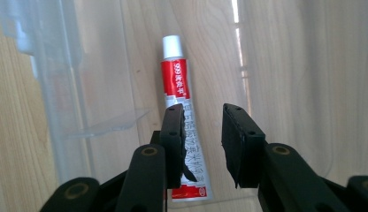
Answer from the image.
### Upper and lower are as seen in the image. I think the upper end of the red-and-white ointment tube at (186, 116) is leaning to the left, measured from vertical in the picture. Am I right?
Yes.

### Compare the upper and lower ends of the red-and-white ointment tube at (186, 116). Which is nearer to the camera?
The upper end.

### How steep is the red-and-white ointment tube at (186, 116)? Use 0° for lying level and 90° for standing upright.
7 degrees.

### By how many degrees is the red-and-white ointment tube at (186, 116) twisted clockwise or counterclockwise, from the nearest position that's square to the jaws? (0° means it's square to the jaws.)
14 degrees counterclockwise.

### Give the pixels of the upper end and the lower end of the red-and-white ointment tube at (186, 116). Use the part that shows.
(166, 36) and (207, 199)

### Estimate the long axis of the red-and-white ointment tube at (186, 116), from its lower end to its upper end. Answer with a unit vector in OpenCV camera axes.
(-0.24, -0.95, -0.22)

